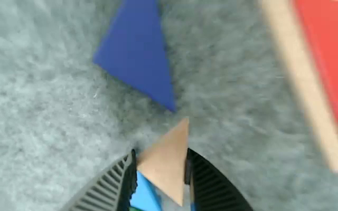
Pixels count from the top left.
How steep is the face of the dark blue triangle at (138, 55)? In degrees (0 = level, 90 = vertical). 3 degrees
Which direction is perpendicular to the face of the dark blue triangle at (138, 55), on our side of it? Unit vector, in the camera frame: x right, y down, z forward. x=0.04, y=0.29, z=-0.95
